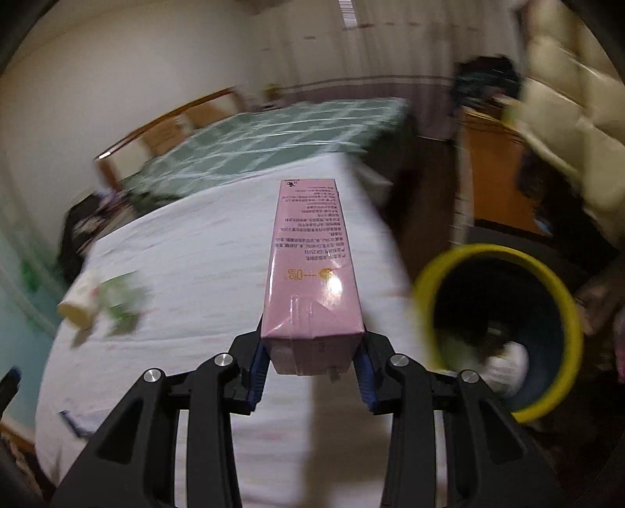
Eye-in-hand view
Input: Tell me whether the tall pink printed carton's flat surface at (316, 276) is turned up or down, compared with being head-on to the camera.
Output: up
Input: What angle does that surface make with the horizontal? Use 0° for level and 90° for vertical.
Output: 11 degrees
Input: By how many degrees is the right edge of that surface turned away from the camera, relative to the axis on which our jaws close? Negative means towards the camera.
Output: -2
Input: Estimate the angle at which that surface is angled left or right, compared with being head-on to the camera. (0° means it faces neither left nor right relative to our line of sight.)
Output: 1 degree left
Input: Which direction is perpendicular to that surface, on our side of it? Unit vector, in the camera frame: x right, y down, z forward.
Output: x=-0.02, y=-0.72, z=-0.70
